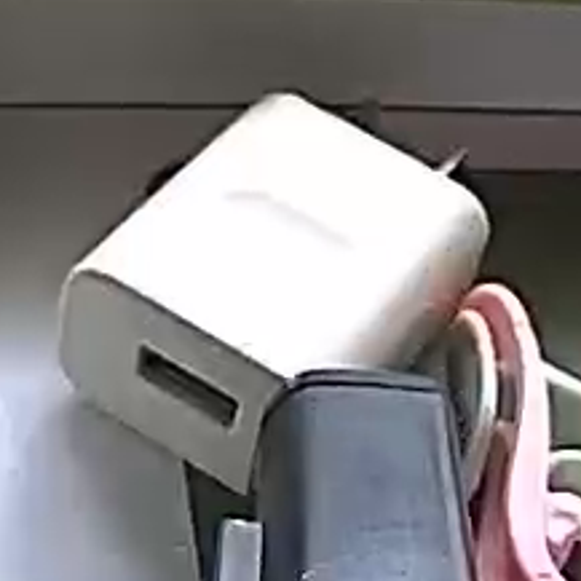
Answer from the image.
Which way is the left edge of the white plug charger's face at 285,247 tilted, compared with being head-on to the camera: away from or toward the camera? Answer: toward the camera
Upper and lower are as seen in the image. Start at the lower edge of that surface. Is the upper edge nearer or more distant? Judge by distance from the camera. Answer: more distant
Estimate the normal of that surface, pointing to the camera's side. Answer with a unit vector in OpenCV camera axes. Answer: [0.13, -0.68, -0.73]
